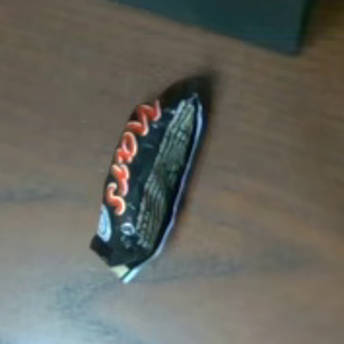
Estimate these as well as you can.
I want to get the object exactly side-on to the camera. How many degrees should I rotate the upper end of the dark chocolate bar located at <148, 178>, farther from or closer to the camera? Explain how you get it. Ends: upper <184, 74>; lower <115, 277>
Axis, lower to upper (right, down, forward): [0.34, -0.94, 0.06]
Result: Turn it closer to the camera by 2°
